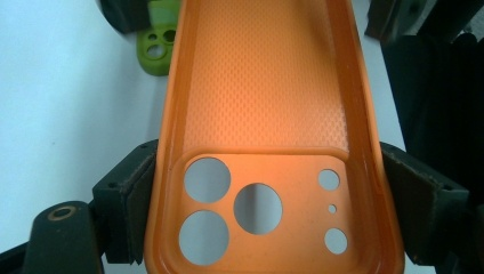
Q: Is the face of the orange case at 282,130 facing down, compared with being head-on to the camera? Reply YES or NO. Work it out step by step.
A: Normal (right, down, forward): [0.01, -0.43, -0.90]
Result: NO
